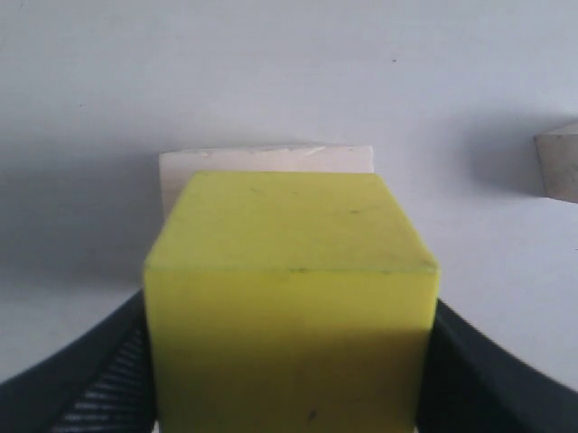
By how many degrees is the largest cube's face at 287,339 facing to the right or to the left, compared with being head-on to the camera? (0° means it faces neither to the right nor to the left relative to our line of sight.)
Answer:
2 degrees right.
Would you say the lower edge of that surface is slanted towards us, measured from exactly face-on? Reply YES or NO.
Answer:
NO
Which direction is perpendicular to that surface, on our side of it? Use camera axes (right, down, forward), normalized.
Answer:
[0.04, 0.41, -0.91]
